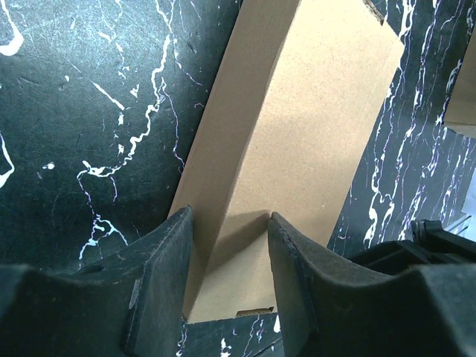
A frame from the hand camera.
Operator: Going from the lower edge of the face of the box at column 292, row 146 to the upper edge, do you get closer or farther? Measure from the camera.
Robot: closer
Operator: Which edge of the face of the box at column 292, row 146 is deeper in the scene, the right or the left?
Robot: right
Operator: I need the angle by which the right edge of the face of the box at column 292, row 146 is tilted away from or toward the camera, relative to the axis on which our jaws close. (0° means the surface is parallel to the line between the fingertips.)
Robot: away by 35 degrees
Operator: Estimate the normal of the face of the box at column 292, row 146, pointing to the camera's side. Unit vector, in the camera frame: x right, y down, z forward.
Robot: (0.58, 0.27, -0.77)
